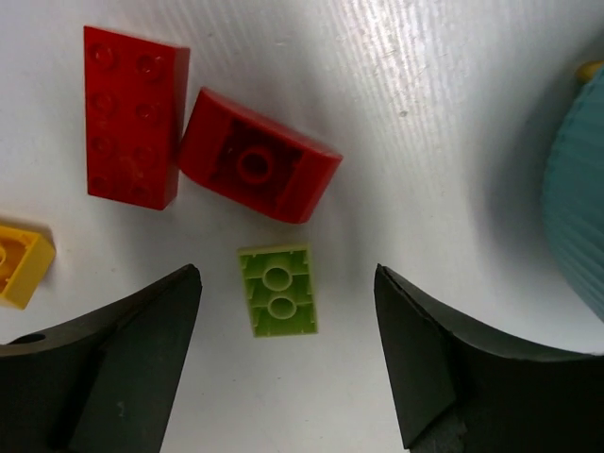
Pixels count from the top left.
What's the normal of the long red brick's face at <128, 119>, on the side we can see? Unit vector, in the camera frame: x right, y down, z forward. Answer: (-0.03, 0.42, -0.91)
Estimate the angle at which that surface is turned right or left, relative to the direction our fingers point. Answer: 2 degrees left
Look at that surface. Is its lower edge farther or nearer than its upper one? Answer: farther
